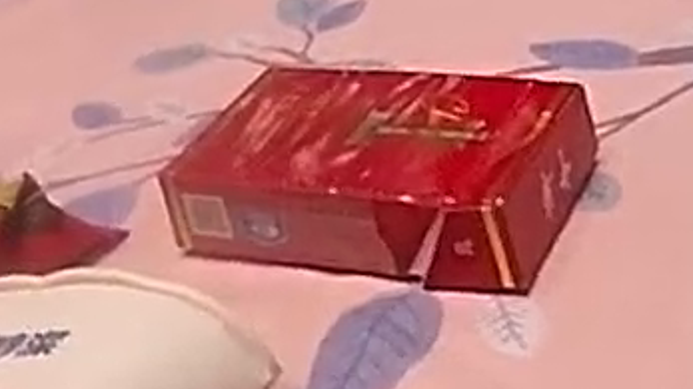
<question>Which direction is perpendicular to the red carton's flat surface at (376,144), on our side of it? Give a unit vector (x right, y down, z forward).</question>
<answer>(-0.20, -0.81, -0.54)</answer>
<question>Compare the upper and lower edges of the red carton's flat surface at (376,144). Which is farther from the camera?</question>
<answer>The upper edge</answer>
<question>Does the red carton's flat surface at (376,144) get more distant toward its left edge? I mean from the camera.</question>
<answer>Yes</answer>
